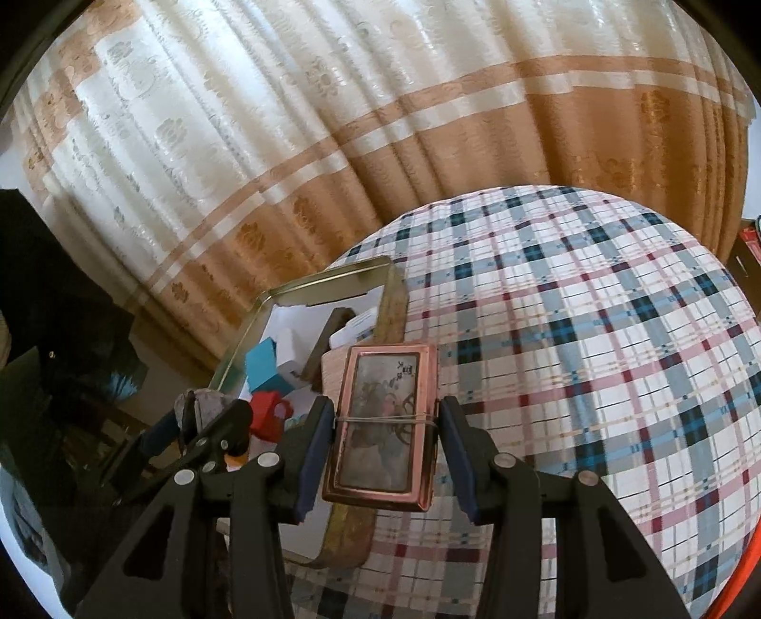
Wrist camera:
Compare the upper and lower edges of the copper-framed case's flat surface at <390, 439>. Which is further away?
the upper edge
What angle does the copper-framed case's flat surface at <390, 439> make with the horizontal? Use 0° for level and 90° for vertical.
21 degrees
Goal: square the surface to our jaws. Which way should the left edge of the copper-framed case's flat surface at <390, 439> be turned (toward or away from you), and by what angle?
turn it toward me by 7 degrees
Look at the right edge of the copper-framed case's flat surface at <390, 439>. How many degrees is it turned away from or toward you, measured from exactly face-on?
toward me by 6 degrees
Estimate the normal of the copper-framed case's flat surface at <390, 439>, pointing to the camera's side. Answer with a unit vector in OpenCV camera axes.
(-0.12, -0.66, -0.74)
